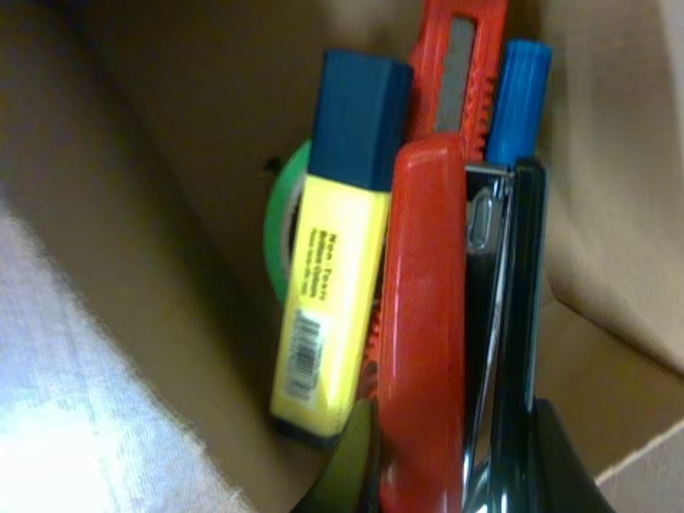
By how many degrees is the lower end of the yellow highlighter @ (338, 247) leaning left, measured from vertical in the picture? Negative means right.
10
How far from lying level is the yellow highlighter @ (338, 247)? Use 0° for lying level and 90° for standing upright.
0°.
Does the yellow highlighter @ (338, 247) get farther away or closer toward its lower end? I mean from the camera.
Farther away.
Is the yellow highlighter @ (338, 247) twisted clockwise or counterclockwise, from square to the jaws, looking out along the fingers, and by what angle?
Clockwise by 12°.
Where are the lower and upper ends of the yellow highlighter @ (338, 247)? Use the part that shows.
(305, 443) and (371, 54)
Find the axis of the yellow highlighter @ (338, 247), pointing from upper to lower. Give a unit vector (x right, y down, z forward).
x=-0.16, y=0.95, z=0.27
